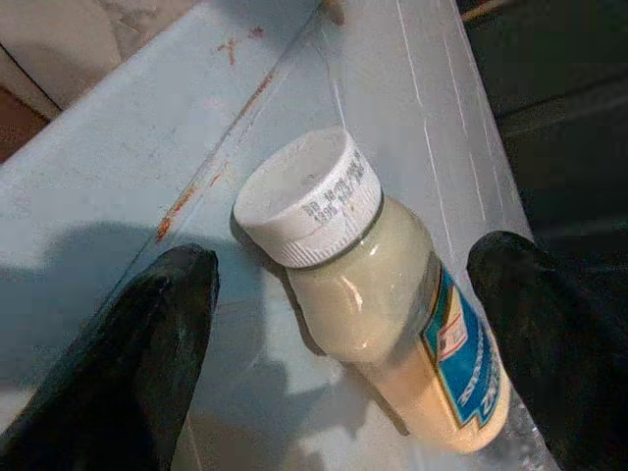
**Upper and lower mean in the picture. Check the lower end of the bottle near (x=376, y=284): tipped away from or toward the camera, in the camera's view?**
Away from the camera.

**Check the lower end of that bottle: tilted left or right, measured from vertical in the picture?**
Right.

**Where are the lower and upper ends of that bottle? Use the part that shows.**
(x=487, y=443) and (x=280, y=149)

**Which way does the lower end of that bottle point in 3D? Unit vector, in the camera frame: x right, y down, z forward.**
x=0.54, y=0.73, z=0.42

